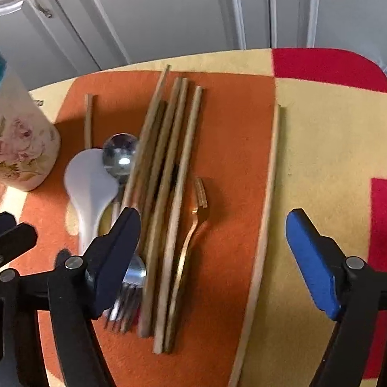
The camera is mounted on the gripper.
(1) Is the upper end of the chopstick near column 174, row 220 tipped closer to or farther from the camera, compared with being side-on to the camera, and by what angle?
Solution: 13 degrees farther
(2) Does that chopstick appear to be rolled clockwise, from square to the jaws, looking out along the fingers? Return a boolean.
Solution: True
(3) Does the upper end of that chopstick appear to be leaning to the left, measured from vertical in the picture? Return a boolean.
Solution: False
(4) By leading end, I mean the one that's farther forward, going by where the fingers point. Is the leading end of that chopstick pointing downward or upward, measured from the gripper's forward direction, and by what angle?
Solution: 48 degrees up
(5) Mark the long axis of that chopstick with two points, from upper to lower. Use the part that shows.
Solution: column 198, row 86 and column 156, row 353
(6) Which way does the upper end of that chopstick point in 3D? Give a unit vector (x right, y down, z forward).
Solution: x=0.14, y=-0.95, z=0.28
